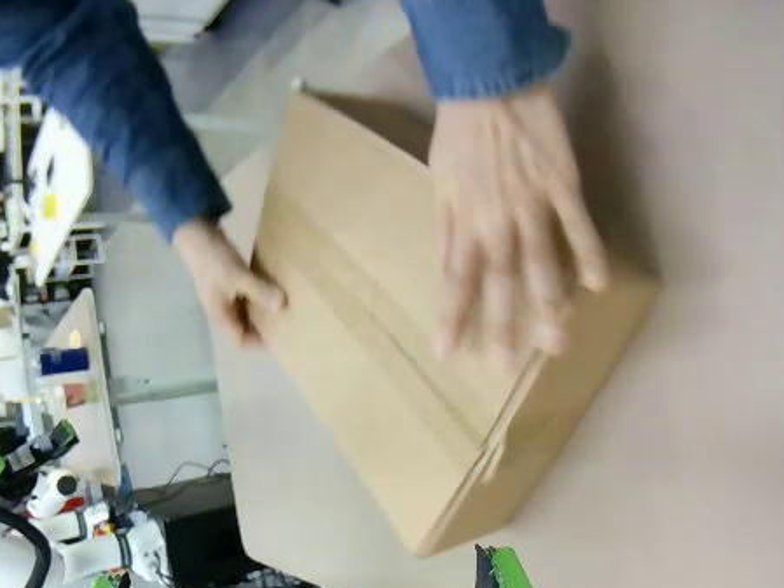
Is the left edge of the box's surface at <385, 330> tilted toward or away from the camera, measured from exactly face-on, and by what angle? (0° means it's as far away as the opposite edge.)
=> 52° away
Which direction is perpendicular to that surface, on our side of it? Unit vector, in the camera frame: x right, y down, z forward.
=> [-0.78, 0.05, -0.62]
